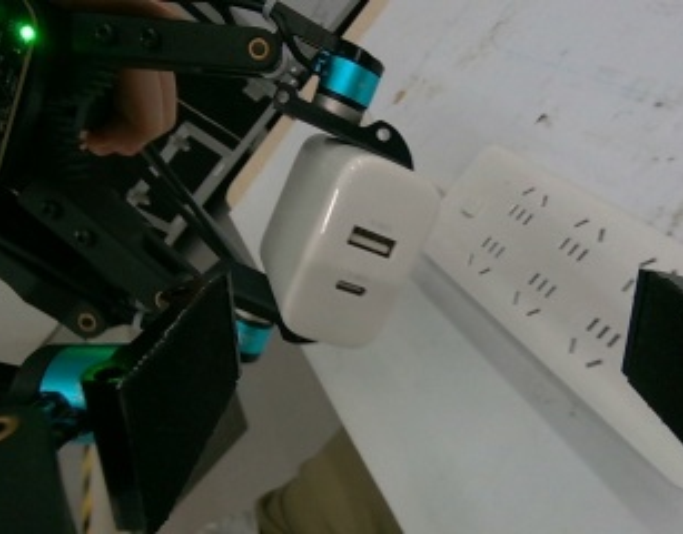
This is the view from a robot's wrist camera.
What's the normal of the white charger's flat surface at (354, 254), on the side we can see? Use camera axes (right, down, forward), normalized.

x=0.19, y=0.37, z=-0.91

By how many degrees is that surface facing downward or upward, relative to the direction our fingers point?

5 degrees down

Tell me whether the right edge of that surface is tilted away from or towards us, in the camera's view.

away

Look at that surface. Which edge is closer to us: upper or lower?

upper

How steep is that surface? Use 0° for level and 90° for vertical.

72 degrees

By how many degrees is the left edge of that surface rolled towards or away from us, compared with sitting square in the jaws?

15 degrees towards

